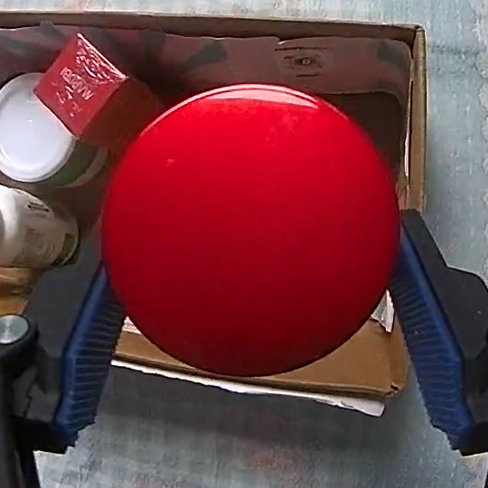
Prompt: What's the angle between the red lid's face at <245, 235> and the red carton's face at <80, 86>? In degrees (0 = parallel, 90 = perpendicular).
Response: 13 degrees

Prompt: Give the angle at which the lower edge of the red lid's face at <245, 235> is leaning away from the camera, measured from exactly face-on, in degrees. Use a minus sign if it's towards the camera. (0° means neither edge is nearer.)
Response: 7

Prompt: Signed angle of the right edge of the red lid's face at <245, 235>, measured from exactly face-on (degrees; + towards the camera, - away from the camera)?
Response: 3

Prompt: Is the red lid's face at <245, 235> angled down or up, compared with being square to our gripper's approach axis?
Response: Up

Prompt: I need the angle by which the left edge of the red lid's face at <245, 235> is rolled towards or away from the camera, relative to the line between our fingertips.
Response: Away by 1 degree

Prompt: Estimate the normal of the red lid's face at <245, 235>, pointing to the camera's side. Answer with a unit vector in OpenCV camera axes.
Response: (-0.05, 0.15, -0.99)

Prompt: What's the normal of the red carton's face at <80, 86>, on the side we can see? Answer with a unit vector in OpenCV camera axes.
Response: (-0.23, 0.01, -0.97)

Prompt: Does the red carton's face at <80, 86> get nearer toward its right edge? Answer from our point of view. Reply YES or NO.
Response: YES

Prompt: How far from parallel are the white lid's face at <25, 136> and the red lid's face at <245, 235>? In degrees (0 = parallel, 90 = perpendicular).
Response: 11 degrees

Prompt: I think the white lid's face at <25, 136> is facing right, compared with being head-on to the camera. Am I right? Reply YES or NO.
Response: NO

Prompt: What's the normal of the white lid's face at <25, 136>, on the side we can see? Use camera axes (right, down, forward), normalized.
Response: (-0.19, 0.02, -0.98)

